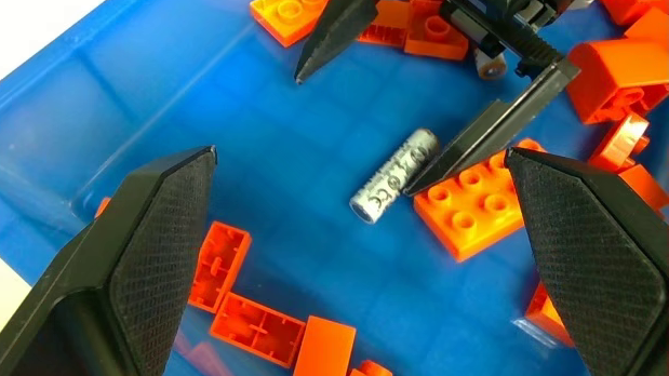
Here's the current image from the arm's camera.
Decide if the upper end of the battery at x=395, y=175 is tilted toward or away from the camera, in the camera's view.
Away from the camera.
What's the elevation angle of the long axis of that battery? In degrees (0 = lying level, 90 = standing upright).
0°.
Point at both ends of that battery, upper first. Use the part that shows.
x=433, y=133 and x=358, y=216
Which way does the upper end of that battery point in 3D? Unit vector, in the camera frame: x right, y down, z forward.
[0.67, -0.69, 0.27]
